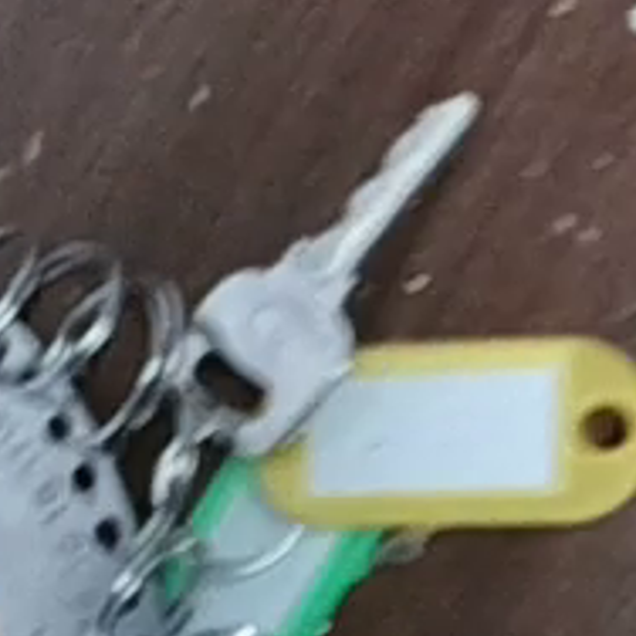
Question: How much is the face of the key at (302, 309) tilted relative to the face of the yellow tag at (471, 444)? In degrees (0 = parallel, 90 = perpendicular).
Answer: 2 degrees.

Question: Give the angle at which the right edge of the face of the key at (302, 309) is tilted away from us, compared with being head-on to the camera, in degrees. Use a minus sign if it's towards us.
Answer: -15

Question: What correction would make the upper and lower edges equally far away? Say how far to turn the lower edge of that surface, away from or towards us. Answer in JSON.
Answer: {"turn": "away", "degrees": 18}

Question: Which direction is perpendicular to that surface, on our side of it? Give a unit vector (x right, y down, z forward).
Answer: (-0.24, -0.30, -0.92)

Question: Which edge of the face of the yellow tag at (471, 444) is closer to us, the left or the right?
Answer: The right edge.

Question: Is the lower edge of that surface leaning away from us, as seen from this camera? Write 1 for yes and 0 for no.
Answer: 0

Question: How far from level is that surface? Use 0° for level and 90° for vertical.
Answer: 2 degrees.

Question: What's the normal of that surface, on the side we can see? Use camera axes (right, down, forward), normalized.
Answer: (-0.28, -0.28, -0.92)

